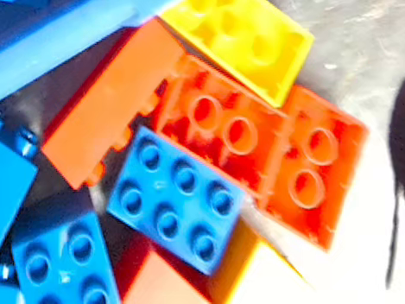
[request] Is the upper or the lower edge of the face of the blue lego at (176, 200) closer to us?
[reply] the upper edge
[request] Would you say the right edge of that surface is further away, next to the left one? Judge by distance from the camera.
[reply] yep
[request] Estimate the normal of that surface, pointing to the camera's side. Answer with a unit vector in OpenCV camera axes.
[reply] [0.23, 0.18, -0.96]
